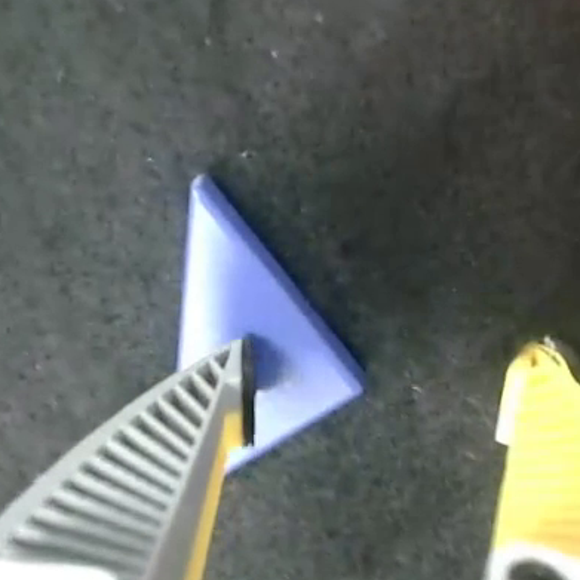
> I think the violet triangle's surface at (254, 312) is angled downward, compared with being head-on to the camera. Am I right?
yes
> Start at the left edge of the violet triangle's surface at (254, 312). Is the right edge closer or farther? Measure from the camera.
closer
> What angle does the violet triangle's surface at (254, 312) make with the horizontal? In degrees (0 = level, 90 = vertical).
6 deg
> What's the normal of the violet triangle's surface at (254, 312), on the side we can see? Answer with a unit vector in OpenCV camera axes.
x=-0.23, y=0.34, z=-0.91
